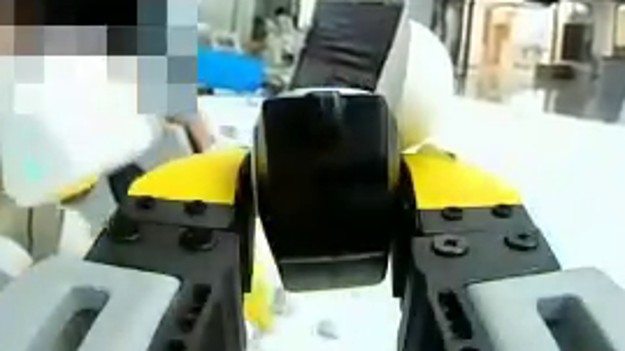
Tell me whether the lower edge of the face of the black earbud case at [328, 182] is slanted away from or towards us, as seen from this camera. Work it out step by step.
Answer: Normal (right, down, forward): [-0.07, 0.25, -0.96]
Result: away
